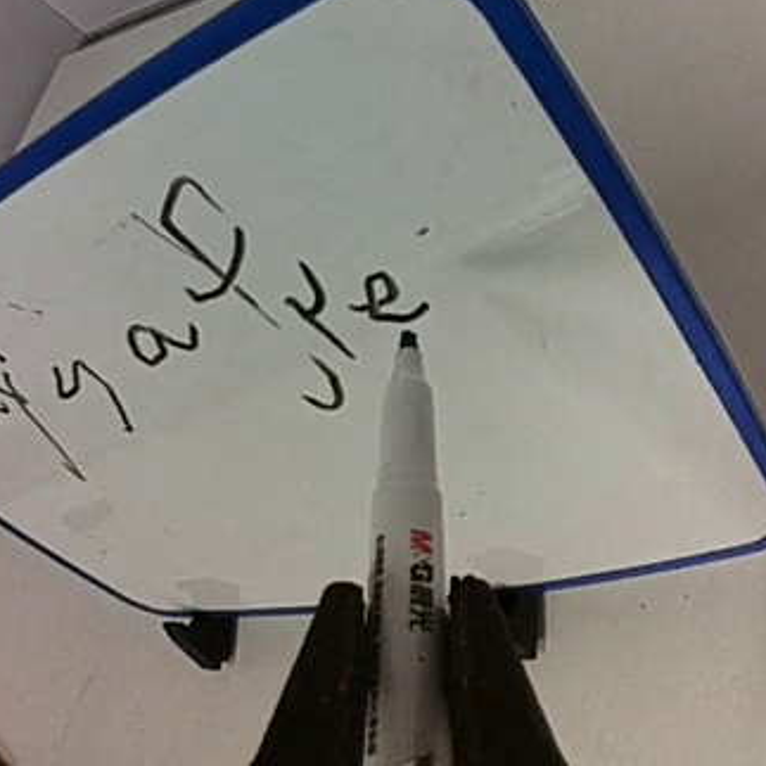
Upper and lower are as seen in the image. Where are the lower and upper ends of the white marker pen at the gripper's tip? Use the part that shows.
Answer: [406, 765] and [409, 333]
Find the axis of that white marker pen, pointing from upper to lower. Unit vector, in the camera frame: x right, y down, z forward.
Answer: x=-0.03, y=0.55, z=-0.83
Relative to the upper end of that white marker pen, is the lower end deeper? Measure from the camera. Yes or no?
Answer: no
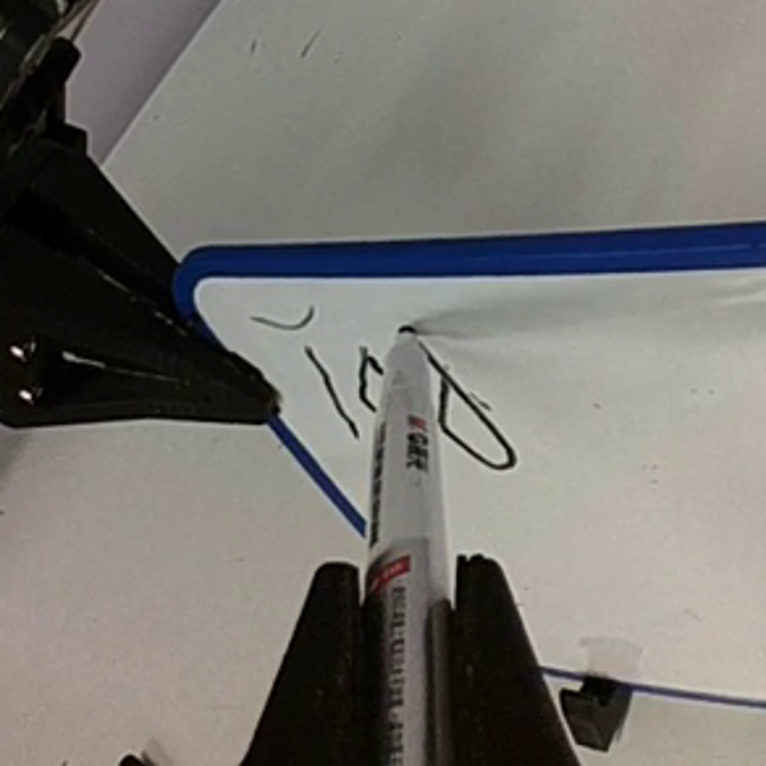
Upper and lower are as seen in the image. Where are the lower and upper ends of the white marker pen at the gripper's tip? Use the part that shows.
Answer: [415, 765] and [402, 331]
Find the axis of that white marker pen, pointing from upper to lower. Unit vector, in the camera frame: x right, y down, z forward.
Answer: x=-0.01, y=0.43, z=-0.90
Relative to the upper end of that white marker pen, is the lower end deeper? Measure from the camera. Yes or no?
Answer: no
